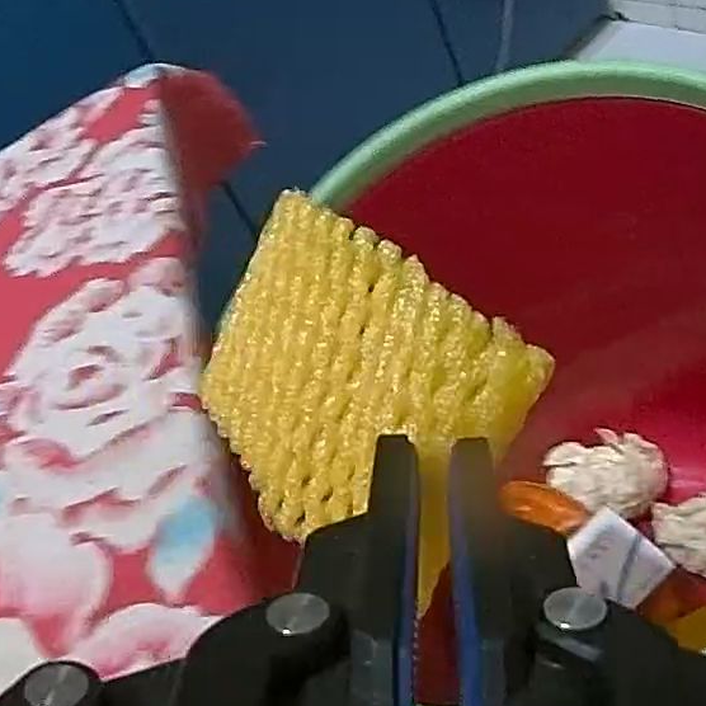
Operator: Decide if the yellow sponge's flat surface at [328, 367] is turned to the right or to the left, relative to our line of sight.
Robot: to the left
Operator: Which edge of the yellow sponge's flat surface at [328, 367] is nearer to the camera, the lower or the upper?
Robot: the lower edge
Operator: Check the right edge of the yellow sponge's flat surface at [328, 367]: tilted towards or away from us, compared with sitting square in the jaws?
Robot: towards us
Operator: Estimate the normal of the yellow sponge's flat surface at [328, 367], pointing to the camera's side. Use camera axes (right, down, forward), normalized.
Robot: (-0.67, -0.28, -0.68)
